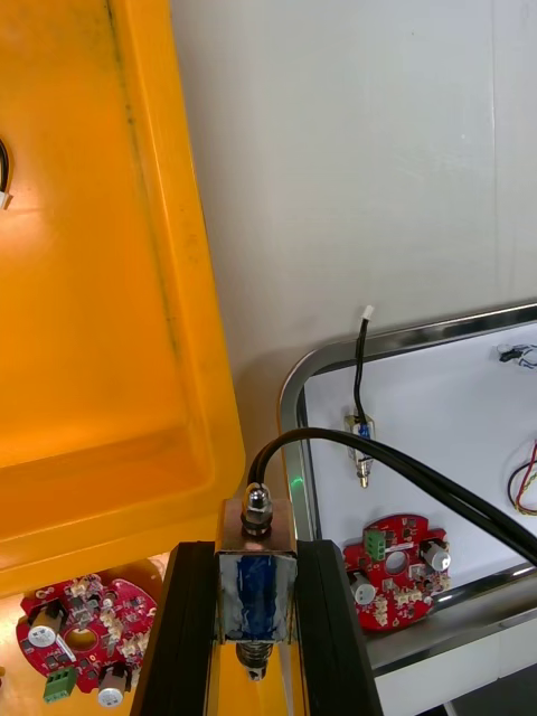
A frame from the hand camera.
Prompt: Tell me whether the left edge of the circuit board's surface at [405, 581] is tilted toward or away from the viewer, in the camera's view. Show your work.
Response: Normal (right, down, forward): [0.27, 0.11, -0.96]
Result: toward

